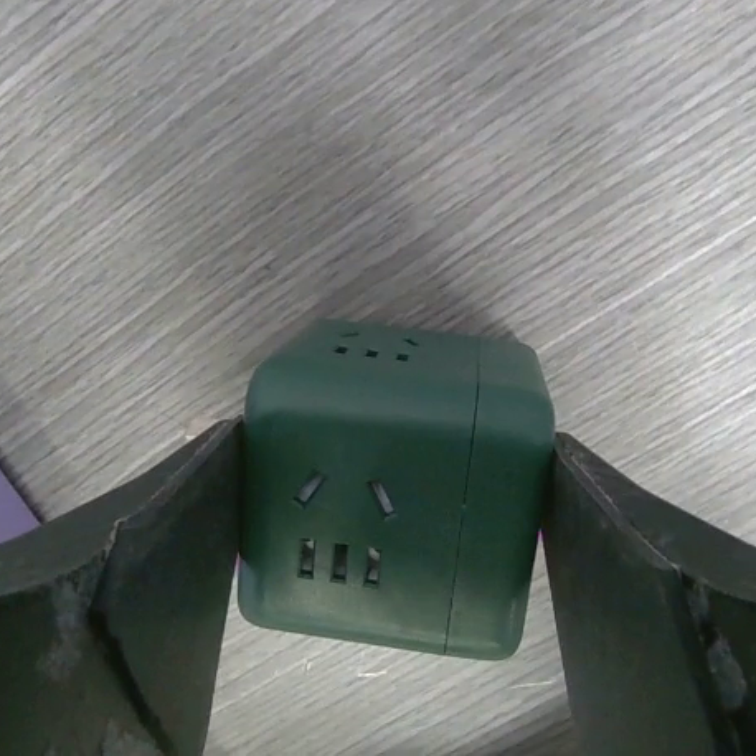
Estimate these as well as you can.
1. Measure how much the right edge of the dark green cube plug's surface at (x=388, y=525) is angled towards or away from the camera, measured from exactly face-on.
Towards the camera by 7 deg.
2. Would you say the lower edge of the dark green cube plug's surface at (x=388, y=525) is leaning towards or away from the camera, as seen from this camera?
Away from the camera.
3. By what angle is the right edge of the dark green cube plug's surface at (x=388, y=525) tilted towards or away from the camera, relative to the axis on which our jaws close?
Towards the camera by 5 deg.
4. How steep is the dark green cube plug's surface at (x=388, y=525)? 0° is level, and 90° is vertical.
5 deg.
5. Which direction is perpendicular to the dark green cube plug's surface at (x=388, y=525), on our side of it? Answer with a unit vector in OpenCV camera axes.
(-0.13, 0.17, -0.98)
